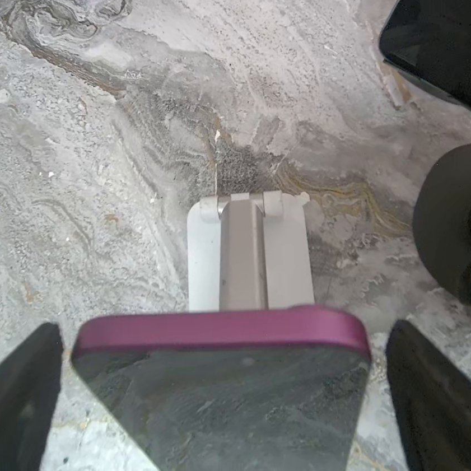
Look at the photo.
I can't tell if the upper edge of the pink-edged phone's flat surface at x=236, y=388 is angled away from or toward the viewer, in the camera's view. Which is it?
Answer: Toward
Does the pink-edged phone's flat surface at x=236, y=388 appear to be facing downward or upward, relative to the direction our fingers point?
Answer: Down
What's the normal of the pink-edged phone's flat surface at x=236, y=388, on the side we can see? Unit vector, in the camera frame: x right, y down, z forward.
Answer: [-0.01, 0.78, -0.63]
